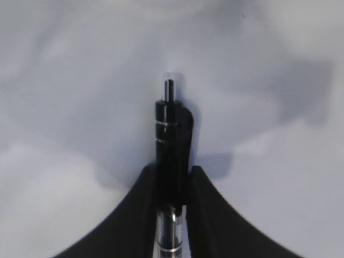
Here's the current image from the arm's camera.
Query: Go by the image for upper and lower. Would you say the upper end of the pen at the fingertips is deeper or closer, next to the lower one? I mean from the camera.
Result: Closer
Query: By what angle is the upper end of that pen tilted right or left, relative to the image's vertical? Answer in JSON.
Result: {"direction": "right", "degrees": 2}
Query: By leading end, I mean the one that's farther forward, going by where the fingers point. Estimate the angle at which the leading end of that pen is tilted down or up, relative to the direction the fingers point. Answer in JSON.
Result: {"direction": "up", "degrees": 74}
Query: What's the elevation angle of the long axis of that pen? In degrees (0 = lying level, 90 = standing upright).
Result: 5°
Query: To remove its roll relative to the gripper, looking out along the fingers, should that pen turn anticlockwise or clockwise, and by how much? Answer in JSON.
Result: {"turn": "anticlockwise", "degrees": 2}
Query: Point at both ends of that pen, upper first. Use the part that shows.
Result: x=174, y=78 and x=168, y=257
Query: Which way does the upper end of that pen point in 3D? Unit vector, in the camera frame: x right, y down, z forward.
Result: x=0.03, y=-0.98, z=-0.18
